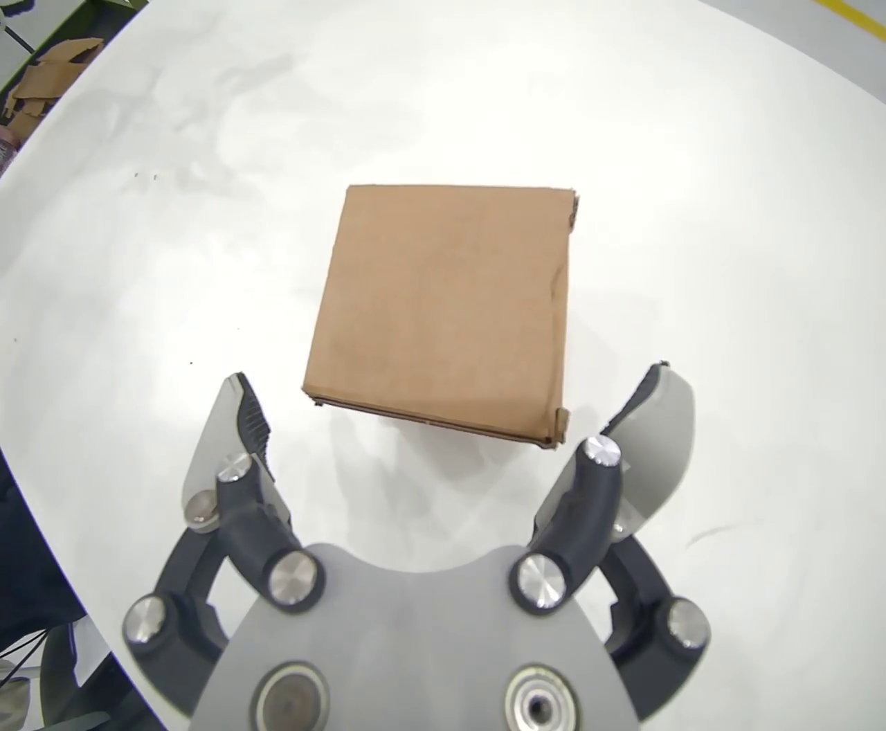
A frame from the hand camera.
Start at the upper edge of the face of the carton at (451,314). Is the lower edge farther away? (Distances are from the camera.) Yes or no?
no
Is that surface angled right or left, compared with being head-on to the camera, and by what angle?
left by 6 deg
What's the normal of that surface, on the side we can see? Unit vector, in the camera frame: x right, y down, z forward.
(-0.13, -0.14, -0.98)
